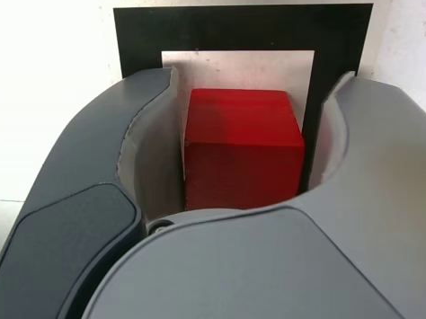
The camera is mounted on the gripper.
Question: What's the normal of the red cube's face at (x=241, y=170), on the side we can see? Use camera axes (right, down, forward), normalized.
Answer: [-0.03, 0.59, -0.81]

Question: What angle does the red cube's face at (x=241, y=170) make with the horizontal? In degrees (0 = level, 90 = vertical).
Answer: 3°

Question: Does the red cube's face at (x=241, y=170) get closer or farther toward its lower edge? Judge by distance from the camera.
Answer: farther

